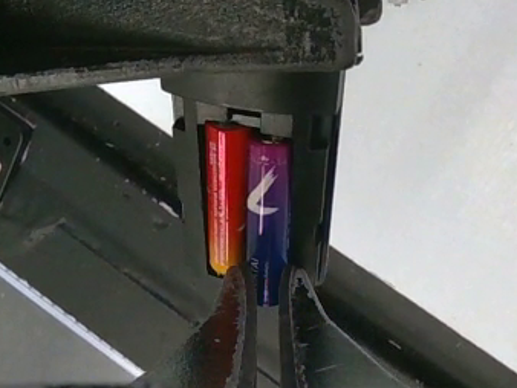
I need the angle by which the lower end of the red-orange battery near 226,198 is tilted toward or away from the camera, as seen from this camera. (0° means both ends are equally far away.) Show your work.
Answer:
Ends: lower 227,274; upper 225,123
Axis, upper to lower (right, down, forward): x=-0.01, y=0.87, z=0.50
Result: 31 degrees away from the camera
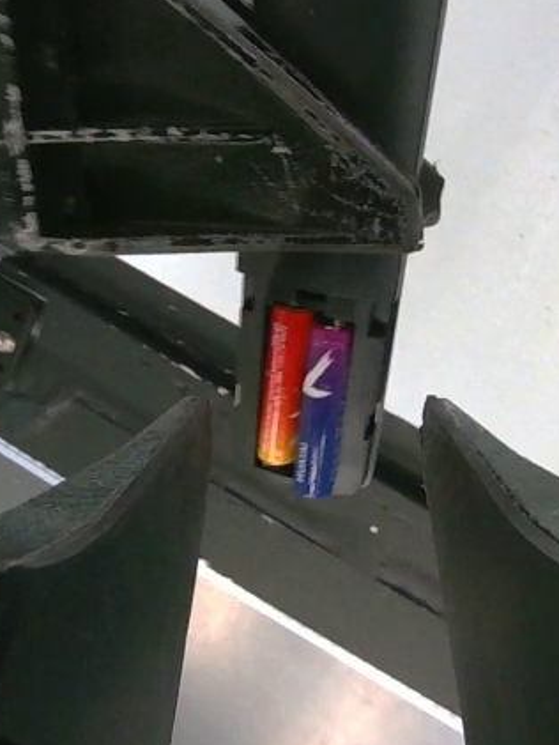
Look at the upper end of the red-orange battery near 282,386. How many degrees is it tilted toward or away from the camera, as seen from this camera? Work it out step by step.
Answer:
Ends: upper 292,307; lower 271,466
Axis, lower to upper (right, down, forward): x=0.11, y=-0.90, z=-0.42
Result: 26 degrees toward the camera
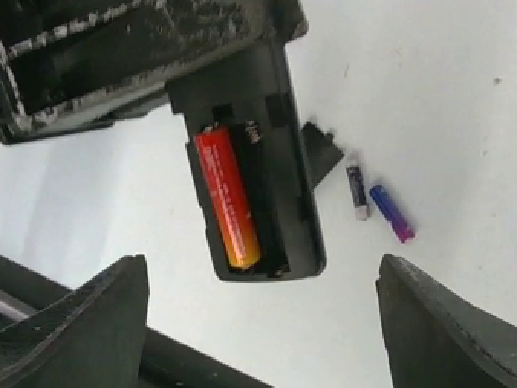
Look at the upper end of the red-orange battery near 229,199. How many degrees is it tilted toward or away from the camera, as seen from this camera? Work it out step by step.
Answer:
Ends: upper 210,129; lower 247,269
Axis, lower to upper (right, down, forward): x=-0.24, y=-0.96, z=-0.16
Result: 9 degrees toward the camera
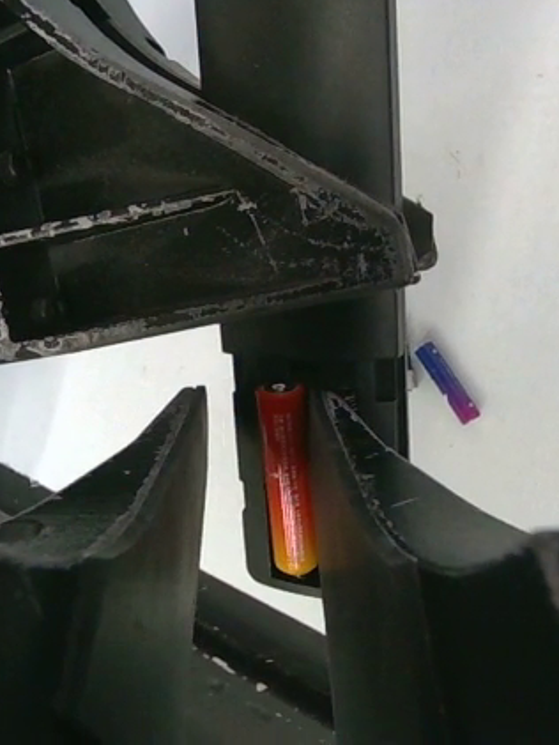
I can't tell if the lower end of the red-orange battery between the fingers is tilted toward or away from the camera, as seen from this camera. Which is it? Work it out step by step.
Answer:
Ends: lower 297,577; upper 279,383
Axis, upper to lower (right, down, forward): x=0.09, y=0.96, z=0.28
Result: away from the camera
